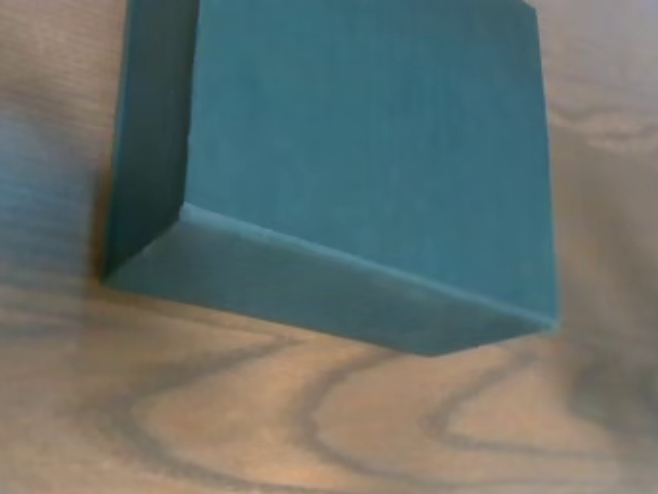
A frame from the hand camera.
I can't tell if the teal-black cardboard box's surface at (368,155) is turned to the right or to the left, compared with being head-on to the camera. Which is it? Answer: right
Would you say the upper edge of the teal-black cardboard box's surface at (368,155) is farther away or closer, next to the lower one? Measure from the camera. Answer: farther away
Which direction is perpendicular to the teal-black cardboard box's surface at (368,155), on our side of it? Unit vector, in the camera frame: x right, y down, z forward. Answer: (0.63, -0.30, -0.72)
